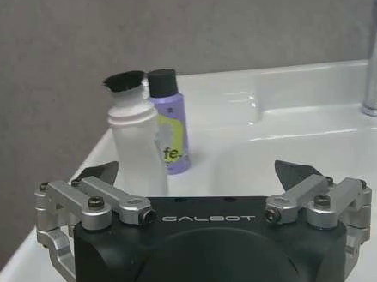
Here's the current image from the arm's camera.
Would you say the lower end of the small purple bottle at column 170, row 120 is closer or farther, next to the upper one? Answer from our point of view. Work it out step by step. Ends: lower column 179, row 172; upper column 162, row 69
Axis, upper to lower (right, down, forward): x=0.15, y=0.92, z=0.36
Result: Farther
